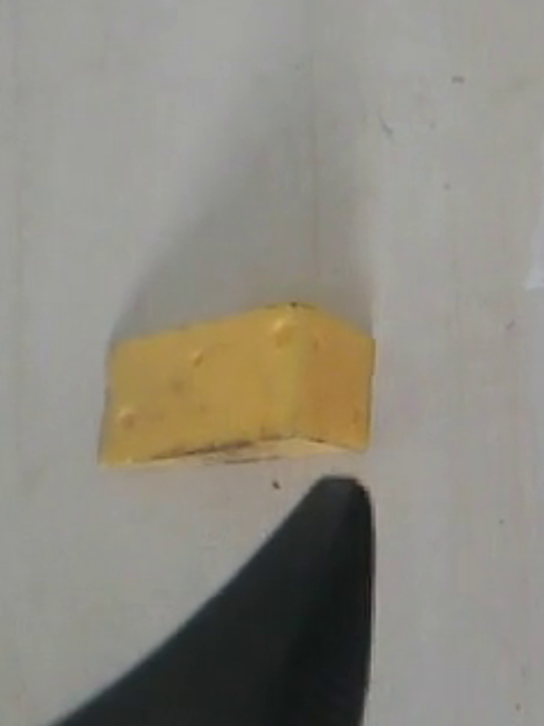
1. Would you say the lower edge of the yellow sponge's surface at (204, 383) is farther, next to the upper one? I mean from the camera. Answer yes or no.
No
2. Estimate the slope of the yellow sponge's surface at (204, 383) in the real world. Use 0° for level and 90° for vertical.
39 degrees
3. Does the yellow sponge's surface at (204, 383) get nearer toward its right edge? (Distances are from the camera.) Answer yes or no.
Yes
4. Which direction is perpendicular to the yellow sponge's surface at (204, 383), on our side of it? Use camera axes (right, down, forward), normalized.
x=-0.69, y=-0.22, z=-0.69
